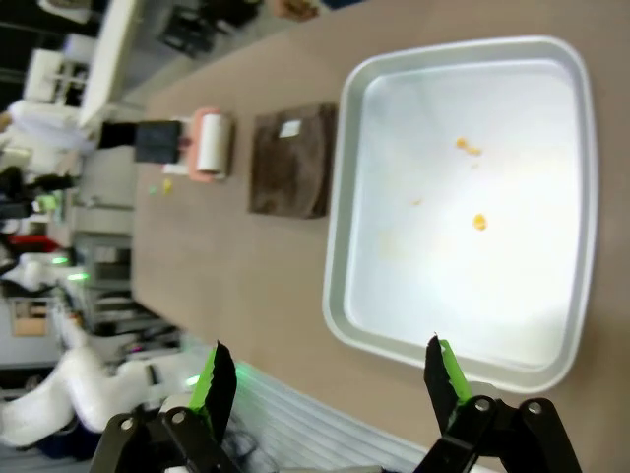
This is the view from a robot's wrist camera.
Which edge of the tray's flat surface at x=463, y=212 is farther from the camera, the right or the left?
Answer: the left edge
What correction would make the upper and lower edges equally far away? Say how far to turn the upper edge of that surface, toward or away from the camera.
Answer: turn it toward the camera by 6 degrees
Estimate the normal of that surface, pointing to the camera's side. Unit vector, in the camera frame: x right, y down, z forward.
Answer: x=-0.65, y=-0.04, z=-0.76
